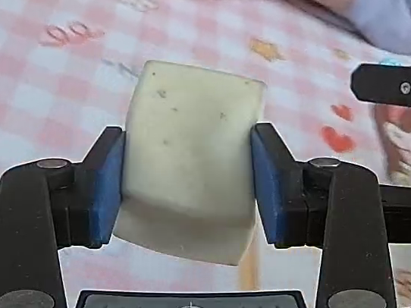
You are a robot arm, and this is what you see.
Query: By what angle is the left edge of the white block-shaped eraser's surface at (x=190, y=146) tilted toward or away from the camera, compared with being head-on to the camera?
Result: away by 2°
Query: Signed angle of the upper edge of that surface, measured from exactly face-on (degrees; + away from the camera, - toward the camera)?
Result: 23
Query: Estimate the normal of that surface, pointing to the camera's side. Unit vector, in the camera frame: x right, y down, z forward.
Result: [-0.01, -0.37, -0.93]
